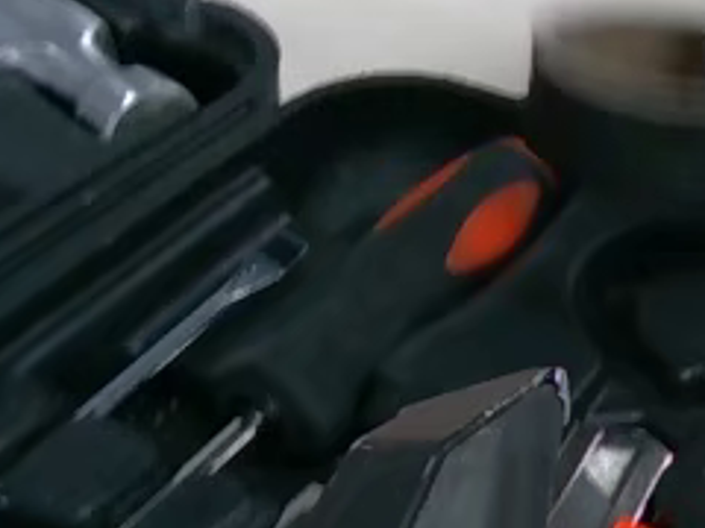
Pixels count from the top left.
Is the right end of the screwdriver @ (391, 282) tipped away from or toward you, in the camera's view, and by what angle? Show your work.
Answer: Ends: right (531, 152); left (244, 420)
Axis, left to right (right, down, forward): x=0.61, y=-0.58, z=0.54
Result: 34° away
